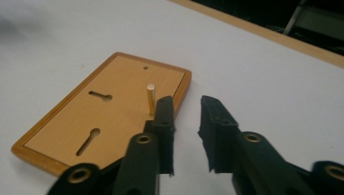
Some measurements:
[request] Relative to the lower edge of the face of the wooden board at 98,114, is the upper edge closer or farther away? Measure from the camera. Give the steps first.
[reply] Normal (right, down, forward): x=0.07, y=-0.67, z=-0.74
Result: farther away
